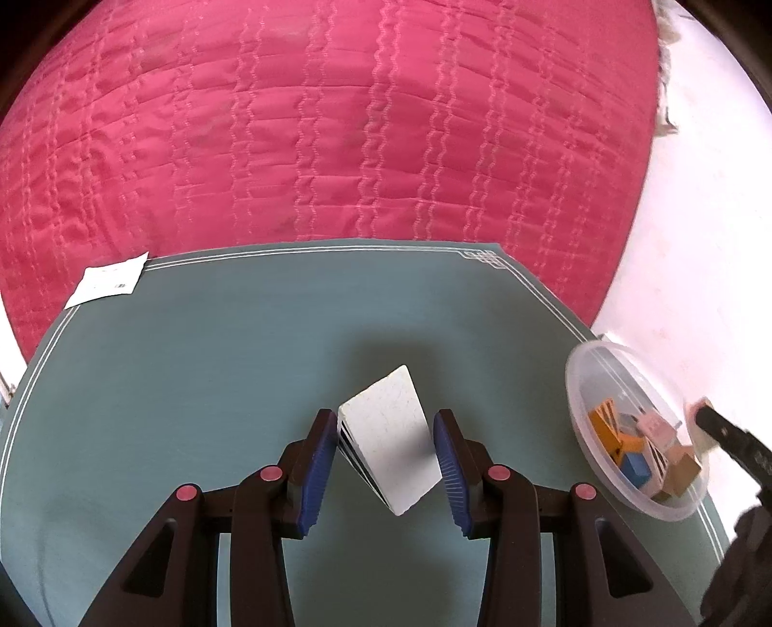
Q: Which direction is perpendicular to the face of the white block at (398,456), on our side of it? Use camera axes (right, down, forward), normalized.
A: (0.55, 0.02, -0.84)
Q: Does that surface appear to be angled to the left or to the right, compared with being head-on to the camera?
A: to the right
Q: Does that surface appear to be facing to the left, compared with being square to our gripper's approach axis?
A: no
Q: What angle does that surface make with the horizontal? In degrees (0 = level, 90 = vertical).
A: 57 degrees
